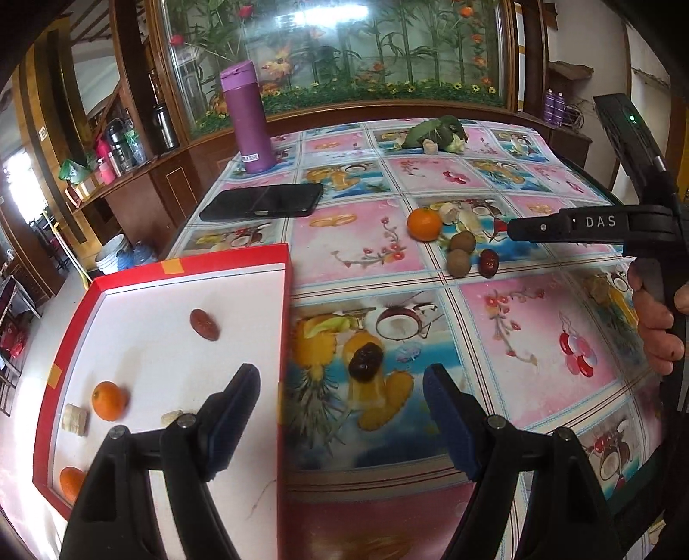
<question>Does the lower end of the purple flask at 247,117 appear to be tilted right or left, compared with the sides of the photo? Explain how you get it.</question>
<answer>Ends: lower 262,172; upper 235,63
Result: right</answer>
